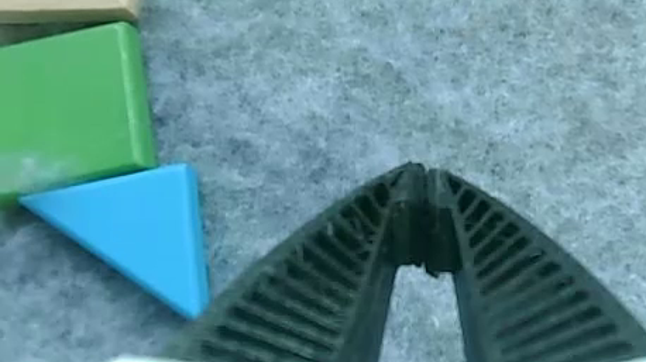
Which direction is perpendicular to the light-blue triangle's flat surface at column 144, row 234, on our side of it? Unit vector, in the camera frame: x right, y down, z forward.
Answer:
(-0.13, -0.10, -0.99)
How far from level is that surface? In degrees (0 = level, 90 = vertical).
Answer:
2°.
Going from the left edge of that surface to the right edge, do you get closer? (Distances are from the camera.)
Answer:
Yes.
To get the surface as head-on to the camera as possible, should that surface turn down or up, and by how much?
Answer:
Turn it 2° down.
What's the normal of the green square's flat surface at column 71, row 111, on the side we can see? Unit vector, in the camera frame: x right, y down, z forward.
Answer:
(-0.16, -0.11, -0.98)
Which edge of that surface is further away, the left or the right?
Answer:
Left.
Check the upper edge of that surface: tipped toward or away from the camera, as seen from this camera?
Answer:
Away.
